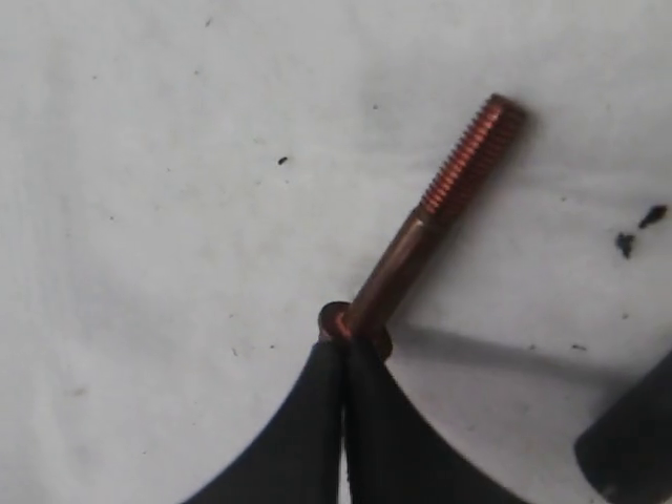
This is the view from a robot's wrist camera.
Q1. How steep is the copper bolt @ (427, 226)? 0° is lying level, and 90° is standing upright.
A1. 7 deg

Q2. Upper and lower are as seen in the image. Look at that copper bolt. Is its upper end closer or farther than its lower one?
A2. Closer

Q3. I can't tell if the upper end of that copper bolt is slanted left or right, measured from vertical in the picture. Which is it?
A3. Right

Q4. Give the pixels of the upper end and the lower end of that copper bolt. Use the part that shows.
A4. (510, 100) and (349, 344)

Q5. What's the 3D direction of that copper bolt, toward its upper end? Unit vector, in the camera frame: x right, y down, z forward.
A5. [0.44, -0.77, -0.46]

